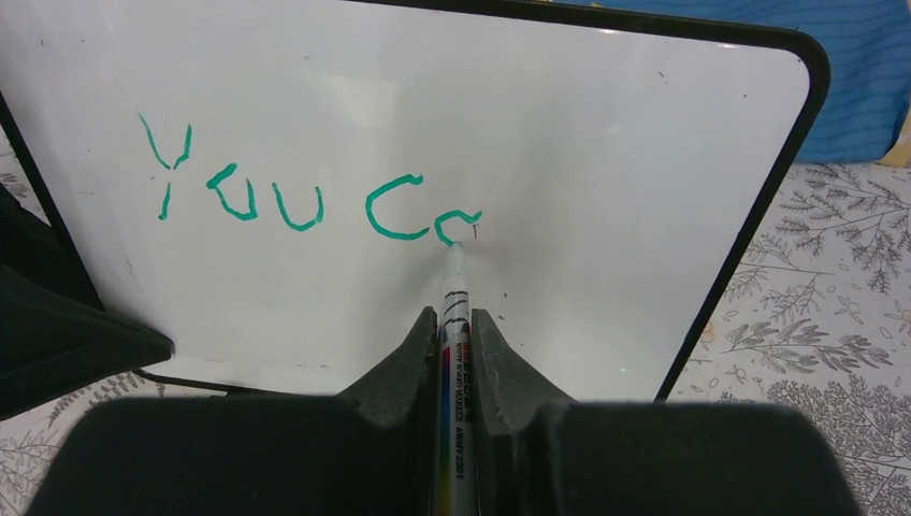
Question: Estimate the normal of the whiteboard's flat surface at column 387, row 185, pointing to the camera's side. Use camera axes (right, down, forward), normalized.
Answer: x=-0.11, y=0.57, z=-0.81

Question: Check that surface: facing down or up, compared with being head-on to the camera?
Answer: down

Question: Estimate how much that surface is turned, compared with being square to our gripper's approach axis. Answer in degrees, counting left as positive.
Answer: 6

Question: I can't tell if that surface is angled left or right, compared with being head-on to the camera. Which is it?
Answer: left

